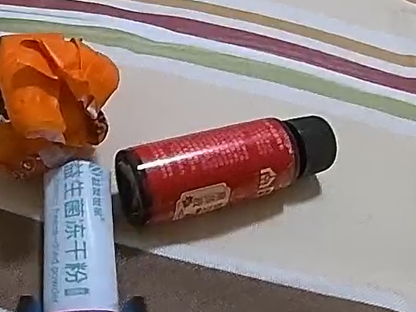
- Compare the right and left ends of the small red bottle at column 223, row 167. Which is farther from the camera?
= right
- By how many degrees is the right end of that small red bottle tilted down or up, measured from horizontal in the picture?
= 16° up
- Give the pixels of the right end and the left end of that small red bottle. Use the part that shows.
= column 335, row 135 and column 111, row 198
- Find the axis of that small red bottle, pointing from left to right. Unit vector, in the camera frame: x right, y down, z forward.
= x=0.87, y=-0.24, z=0.43
